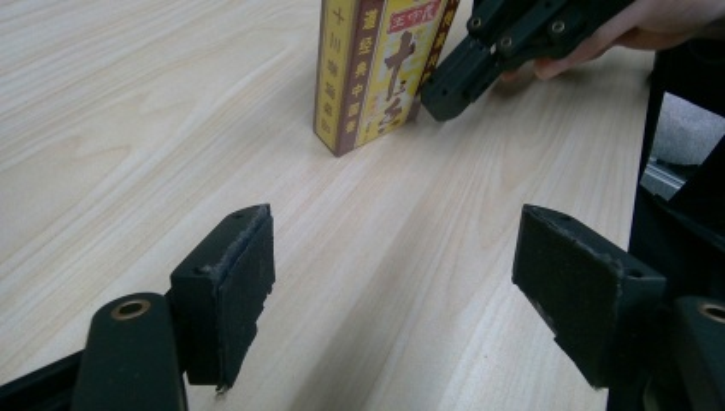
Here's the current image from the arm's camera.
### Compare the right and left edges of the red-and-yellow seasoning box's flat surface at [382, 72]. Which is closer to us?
left

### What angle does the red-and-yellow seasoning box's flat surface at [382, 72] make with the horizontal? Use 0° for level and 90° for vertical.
86 degrees

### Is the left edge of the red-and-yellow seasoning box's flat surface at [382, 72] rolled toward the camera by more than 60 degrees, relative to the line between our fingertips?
no

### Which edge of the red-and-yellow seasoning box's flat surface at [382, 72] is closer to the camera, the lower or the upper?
upper

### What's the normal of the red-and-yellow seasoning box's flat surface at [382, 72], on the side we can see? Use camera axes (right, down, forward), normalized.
x=0.62, y=0.67, z=-0.41

